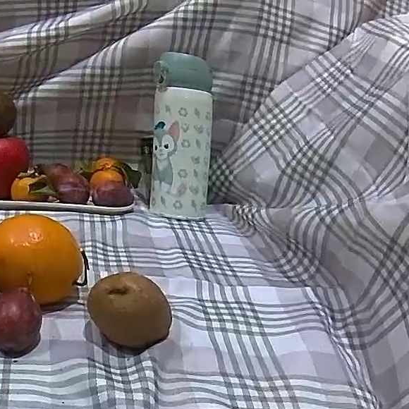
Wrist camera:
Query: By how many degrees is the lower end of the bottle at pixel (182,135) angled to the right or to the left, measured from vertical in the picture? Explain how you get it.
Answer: Ends: lower (174,218); upper (186,54)
Result: Left by 4 degrees.
